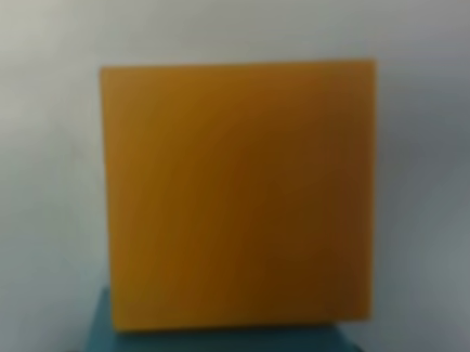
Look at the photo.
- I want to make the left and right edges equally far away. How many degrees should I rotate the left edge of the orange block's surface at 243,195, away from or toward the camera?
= Turn it away from the camera by 11°
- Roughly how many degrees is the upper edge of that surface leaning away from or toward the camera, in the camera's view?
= Toward by 7°
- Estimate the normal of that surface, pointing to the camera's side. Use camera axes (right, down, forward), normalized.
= x=0.19, y=0.09, z=-0.98
